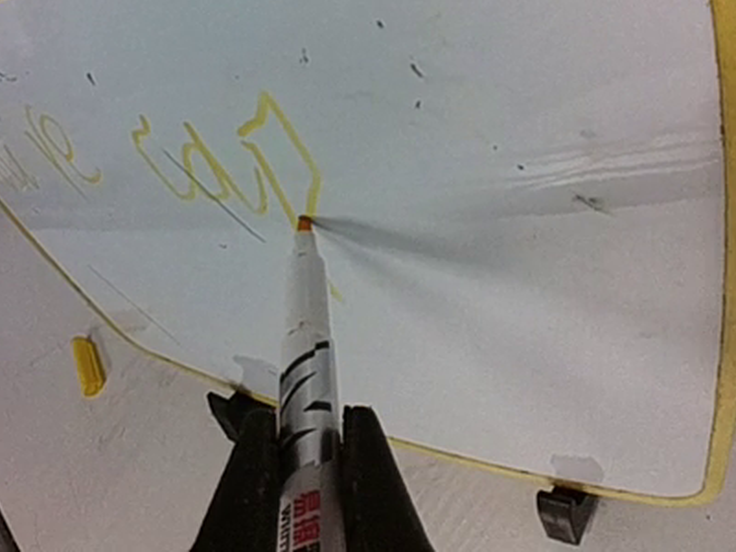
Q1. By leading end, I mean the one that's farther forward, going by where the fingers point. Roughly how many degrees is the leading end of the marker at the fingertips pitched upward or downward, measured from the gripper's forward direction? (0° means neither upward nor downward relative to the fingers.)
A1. 4 degrees down

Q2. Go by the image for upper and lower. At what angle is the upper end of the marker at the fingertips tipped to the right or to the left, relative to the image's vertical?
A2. 1 degree left

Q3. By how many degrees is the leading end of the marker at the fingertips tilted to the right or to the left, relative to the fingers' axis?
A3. 1 degree left

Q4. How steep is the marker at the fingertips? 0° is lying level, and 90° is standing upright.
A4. 26 degrees

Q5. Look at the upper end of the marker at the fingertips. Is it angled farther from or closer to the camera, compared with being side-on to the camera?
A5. Farther

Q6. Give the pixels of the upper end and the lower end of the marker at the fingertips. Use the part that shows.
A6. [306, 216] and [313, 551]

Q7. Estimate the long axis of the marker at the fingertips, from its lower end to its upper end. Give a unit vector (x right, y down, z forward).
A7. x=-0.09, y=-0.60, z=0.79

